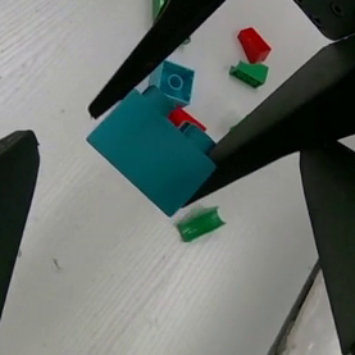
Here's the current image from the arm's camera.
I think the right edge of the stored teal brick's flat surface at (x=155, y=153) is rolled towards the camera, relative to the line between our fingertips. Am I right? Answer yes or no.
no
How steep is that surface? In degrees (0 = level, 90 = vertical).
26 degrees
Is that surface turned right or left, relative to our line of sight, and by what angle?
6 degrees right
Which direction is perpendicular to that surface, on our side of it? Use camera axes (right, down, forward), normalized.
(0.14, 0.17, -0.98)
